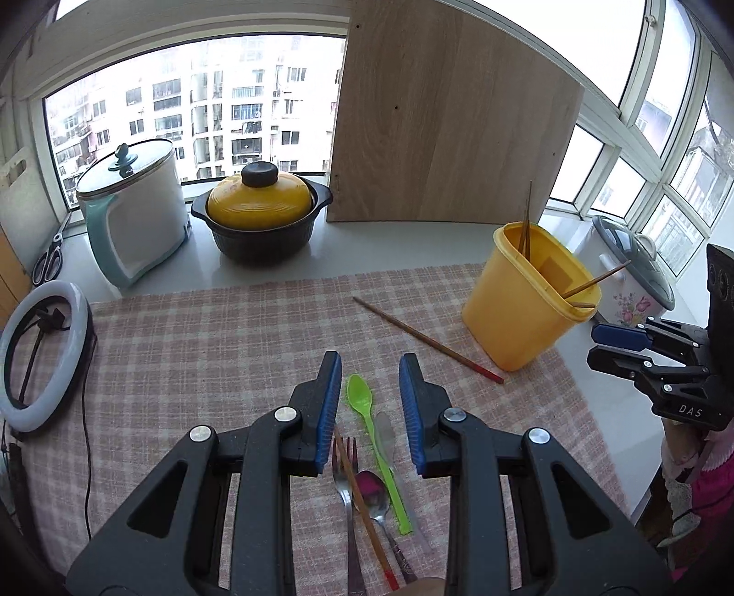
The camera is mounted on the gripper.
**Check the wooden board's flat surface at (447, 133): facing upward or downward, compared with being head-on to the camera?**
Downward.

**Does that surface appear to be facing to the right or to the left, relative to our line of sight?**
To the right.

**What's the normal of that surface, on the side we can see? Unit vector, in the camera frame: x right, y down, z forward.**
[0.30, 0.68, -0.67]

